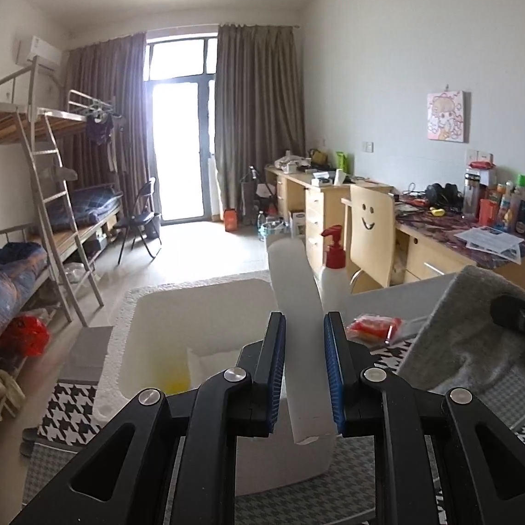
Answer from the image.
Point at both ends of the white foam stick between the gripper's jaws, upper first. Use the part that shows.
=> (290, 237) and (316, 441)
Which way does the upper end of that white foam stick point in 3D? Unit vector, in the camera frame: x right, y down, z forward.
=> x=-0.04, y=-0.83, z=0.56
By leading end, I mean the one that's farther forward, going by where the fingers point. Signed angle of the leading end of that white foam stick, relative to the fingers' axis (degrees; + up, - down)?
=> 38
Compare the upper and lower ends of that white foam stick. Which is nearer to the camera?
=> the lower end
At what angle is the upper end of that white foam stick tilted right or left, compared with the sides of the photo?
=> left by 7 degrees
